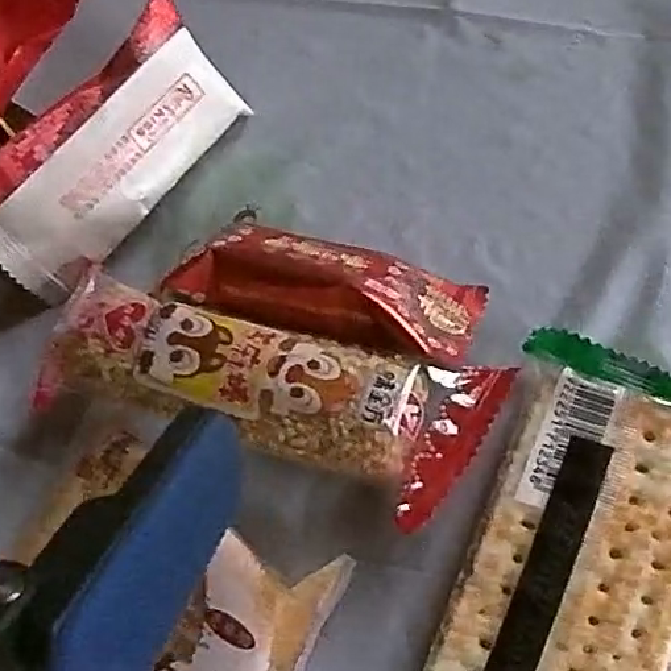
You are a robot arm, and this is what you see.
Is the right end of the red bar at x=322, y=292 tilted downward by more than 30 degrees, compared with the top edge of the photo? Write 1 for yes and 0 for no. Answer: 0
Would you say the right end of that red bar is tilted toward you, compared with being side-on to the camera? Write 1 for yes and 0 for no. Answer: 1
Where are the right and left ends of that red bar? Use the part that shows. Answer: x=479, y=333 and x=167, y=247
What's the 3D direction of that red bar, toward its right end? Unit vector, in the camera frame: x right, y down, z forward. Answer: (0.94, 0.25, -0.23)
